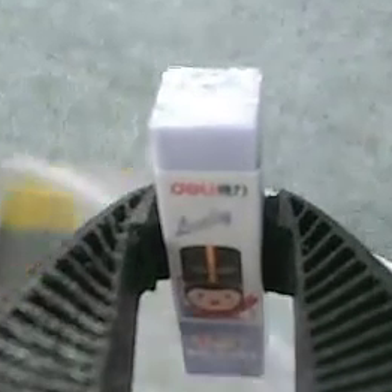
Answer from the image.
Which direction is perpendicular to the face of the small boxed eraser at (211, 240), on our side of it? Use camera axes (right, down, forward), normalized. x=-0.10, y=0.66, z=-0.74
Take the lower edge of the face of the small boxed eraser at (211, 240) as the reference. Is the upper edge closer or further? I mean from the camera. Closer.
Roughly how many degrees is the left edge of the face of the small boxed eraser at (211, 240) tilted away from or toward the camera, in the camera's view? Away from the camera by 7°.
